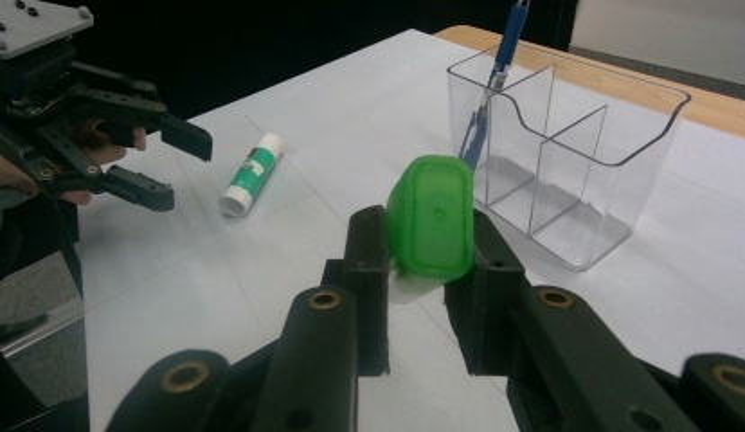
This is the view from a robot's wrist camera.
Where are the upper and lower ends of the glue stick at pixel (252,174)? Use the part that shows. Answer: (277,135) and (226,214)
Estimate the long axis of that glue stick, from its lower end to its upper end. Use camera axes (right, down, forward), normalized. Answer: [0.20, -0.71, 0.67]
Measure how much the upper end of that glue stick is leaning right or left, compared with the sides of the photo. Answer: Right by 33°
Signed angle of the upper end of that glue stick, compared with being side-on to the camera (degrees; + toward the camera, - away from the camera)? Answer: -41
